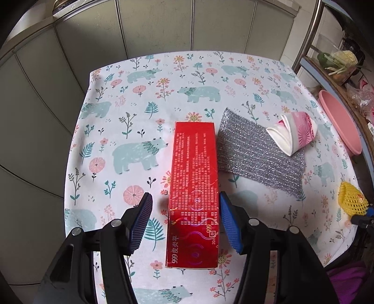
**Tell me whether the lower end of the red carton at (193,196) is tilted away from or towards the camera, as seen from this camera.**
towards

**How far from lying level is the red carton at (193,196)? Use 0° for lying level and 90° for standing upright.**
4°

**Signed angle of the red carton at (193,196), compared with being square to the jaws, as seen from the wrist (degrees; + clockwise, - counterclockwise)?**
6

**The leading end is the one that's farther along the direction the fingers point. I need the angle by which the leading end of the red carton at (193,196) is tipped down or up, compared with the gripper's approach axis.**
45° up

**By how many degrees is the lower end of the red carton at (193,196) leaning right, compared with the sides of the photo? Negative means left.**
-4

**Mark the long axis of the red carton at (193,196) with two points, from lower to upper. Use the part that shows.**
(188,269) and (197,122)

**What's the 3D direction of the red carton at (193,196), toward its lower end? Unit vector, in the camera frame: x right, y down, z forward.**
(-0.07, 0.84, -0.53)

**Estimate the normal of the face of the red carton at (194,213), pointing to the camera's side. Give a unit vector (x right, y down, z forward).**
(-0.03, -0.54, -0.84)

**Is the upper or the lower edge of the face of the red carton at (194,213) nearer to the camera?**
lower

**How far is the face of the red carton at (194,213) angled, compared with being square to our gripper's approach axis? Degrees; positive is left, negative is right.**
5

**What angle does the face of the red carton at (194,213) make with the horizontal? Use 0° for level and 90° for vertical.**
6°

